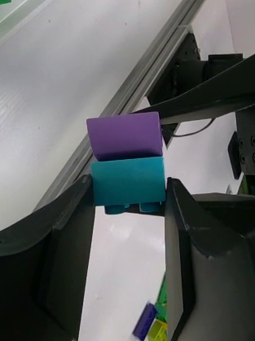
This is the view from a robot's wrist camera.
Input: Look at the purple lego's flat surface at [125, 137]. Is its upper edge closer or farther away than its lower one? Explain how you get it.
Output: Normal (right, down, forward): [-0.06, 0.39, -0.92]
Result: Closer.
